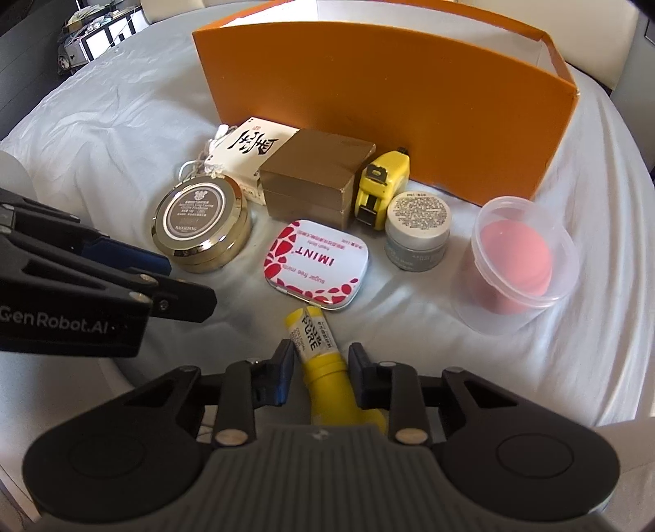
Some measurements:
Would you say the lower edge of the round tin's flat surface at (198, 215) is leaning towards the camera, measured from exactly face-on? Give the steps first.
Normal (right, down, forward): (-0.06, -0.45, -0.89)
Result: yes

